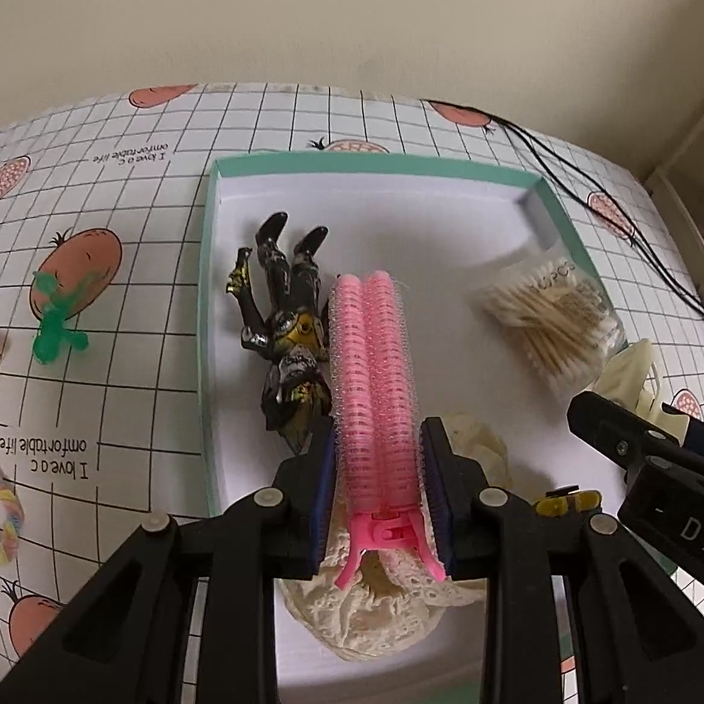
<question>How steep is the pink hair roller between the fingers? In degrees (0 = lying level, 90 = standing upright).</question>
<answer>2°</answer>
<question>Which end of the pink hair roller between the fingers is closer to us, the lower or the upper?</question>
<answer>Lower</answer>
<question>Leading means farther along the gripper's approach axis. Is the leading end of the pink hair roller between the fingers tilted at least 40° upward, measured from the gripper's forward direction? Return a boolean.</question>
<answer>True</answer>
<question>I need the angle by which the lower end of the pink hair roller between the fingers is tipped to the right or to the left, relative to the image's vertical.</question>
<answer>6° right</answer>
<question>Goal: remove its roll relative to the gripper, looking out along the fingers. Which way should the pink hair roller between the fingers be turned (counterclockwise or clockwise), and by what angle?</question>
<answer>Turn it 7° CW</answer>
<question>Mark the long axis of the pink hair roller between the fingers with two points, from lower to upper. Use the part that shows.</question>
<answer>(393, 586) and (361, 273)</answer>
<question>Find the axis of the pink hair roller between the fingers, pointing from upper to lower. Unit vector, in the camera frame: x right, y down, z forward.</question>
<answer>x=0.08, y=0.94, z=-0.34</answer>
